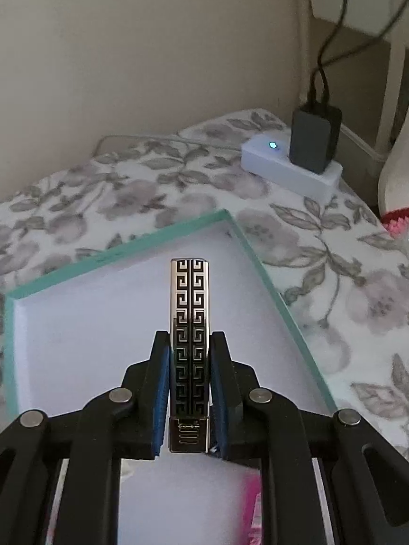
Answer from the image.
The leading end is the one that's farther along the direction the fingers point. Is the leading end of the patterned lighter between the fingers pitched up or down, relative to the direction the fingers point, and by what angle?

up by 63 degrees

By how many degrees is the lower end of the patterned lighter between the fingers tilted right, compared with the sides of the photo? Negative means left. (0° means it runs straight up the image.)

-1

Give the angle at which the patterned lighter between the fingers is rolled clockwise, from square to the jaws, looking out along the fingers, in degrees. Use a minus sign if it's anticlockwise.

1

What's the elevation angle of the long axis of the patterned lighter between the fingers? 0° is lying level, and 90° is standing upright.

23 degrees

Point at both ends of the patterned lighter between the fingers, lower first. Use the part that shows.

[187, 452] and [191, 259]

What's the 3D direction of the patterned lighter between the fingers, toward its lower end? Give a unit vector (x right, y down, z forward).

x=-0.01, y=0.98, z=-0.17

